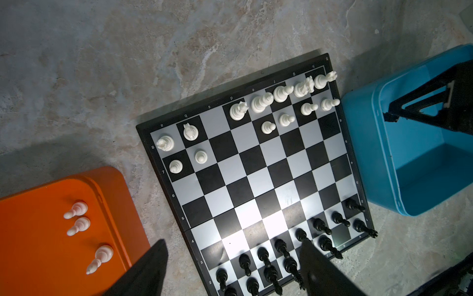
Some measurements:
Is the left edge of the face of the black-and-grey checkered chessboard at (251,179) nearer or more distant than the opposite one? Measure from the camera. Nearer.
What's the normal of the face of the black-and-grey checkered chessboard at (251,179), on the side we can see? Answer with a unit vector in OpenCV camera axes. (0.19, 0.05, -0.98)
